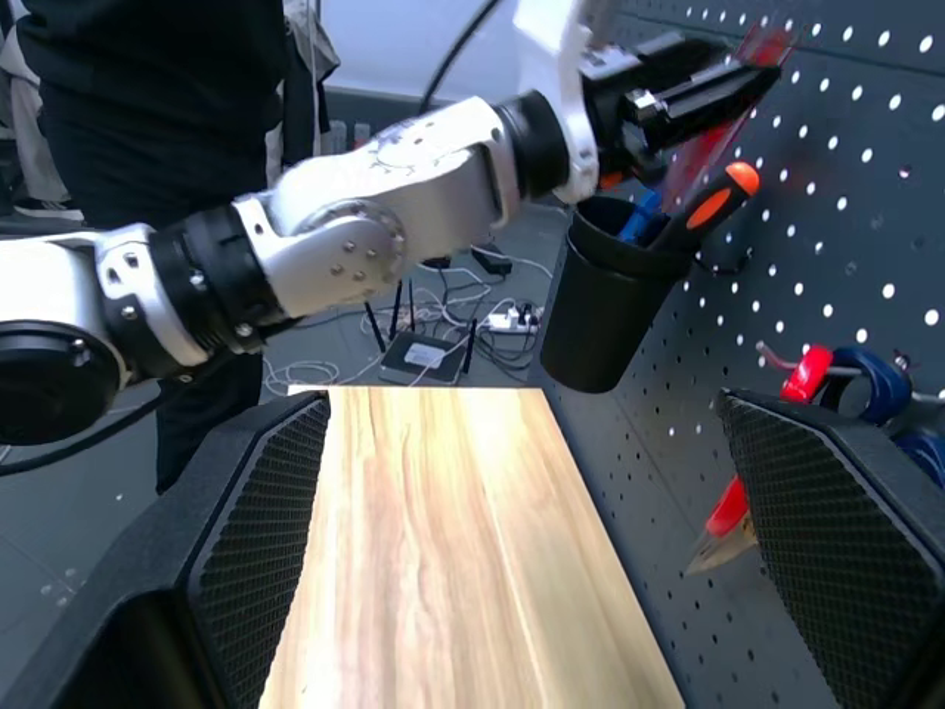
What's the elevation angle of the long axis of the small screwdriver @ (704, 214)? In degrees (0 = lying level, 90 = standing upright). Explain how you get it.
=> Ends: right (755, 171); left (656, 254)
Axis, left to right (right, down, forward): [0.69, -0.62, -0.36]
Up: [0.12, -0.84, -0.52]
Result: 53 degrees.
